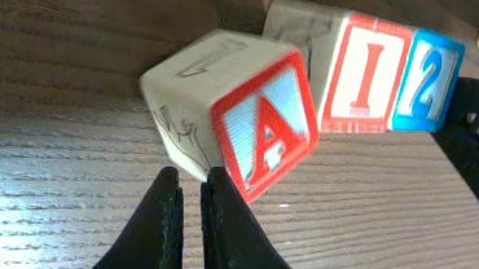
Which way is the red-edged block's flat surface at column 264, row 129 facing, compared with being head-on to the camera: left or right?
right
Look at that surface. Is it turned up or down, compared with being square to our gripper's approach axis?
up
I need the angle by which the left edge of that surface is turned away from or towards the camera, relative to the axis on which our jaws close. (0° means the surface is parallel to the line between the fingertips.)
towards by 31°
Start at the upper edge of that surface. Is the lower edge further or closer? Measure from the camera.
further
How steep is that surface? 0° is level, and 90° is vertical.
6°
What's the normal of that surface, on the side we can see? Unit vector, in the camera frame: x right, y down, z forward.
[0.61, 0.29, -0.73]
